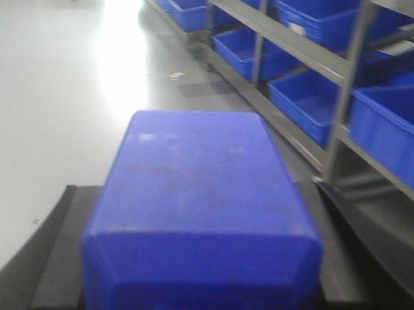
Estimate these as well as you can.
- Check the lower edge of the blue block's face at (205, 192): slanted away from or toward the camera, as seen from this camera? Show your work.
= Normal (right, down, forward): [0.04, -0.86, -0.51]
Result: toward
